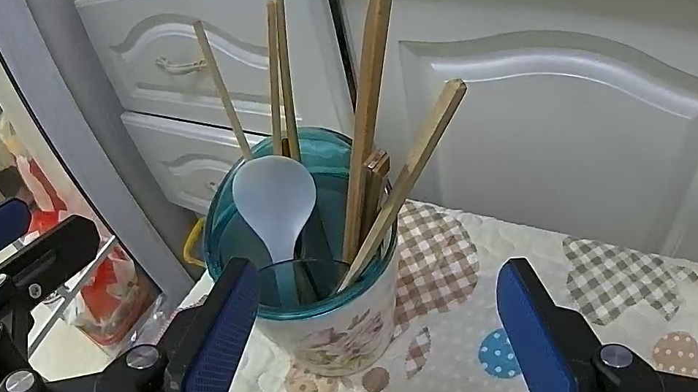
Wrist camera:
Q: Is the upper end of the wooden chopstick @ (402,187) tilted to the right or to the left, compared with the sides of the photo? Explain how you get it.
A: Ends: upper (460,79); lower (341,294)
Result: right
